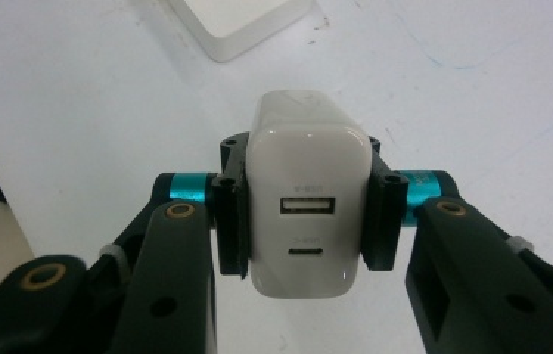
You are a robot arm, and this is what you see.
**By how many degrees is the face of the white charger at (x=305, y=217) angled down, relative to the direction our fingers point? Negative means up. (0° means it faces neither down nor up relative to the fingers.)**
3

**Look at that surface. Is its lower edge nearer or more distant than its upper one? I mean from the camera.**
more distant

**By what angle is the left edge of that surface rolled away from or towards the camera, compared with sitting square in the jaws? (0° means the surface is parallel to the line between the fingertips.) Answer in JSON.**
{"direction": "none", "degrees": 0}

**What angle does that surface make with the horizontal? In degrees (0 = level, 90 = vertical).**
32 deg

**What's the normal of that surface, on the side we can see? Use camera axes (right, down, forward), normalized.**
[0.02, 0.36, -0.93]

